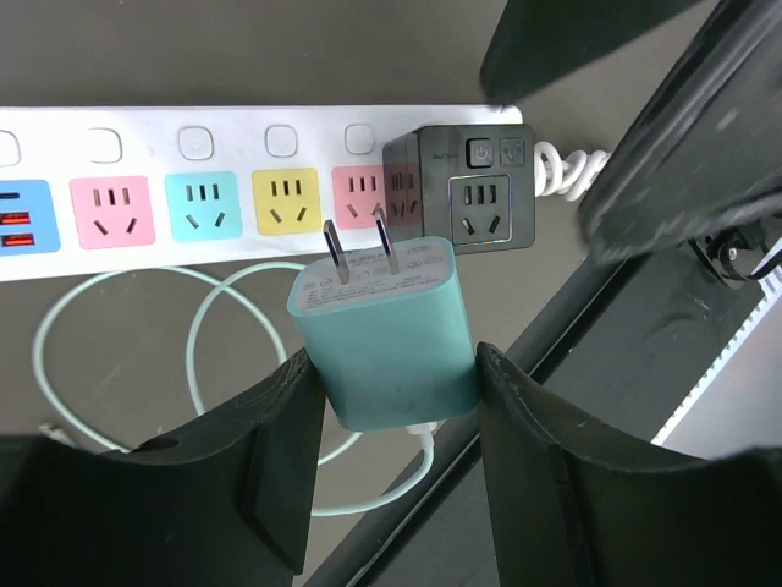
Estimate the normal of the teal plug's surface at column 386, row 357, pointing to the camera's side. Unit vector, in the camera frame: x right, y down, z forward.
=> [-0.02, 0.55, -0.83]
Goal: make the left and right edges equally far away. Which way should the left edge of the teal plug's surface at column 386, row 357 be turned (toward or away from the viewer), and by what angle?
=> turn it toward the viewer by 2°
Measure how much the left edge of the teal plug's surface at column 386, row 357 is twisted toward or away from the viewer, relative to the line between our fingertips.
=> 0°
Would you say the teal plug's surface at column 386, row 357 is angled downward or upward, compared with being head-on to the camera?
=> down
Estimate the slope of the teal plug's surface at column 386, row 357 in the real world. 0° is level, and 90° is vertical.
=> 30°
